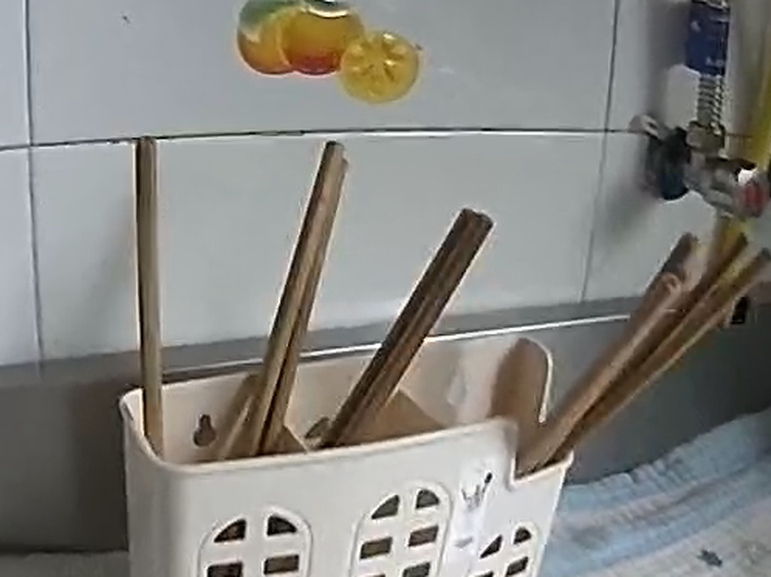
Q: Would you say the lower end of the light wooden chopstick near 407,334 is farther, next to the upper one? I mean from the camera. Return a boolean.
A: True
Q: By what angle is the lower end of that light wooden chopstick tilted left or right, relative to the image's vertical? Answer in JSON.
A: {"direction": "left", "degrees": 32}
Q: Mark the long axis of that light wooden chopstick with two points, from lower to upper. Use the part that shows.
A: 330,454 and 481,212
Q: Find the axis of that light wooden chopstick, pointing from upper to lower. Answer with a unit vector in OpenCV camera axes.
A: x=-0.51, y=0.83, z=0.24
